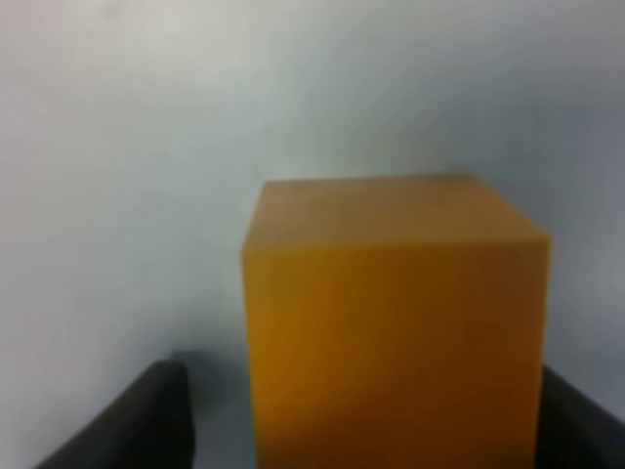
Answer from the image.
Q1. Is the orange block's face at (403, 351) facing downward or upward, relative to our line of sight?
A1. down

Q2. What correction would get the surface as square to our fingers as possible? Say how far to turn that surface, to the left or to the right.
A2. 0°

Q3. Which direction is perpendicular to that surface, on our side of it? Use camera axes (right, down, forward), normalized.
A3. [0.03, 0.29, -0.96]

